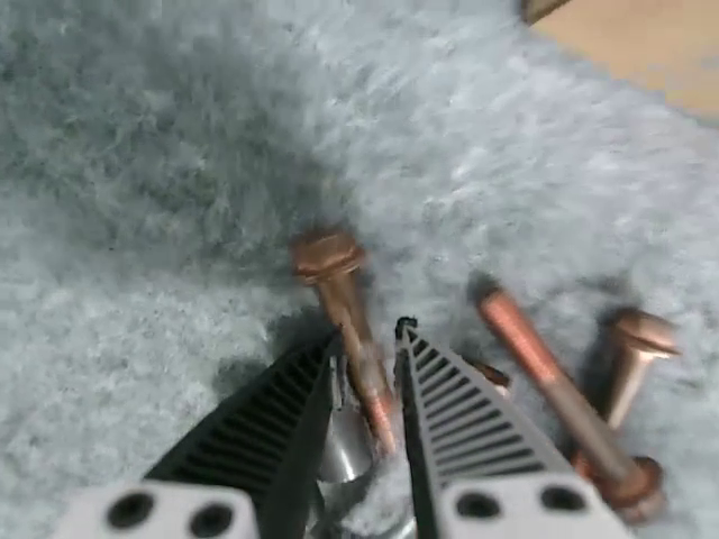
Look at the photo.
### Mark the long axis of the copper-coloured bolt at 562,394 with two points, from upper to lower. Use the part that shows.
488,294 and 651,514

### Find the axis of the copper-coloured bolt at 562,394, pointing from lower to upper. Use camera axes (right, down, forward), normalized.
x=-0.60, y=-0.80, z=-0.05

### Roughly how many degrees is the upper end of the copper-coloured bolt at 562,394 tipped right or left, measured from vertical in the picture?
36° left.

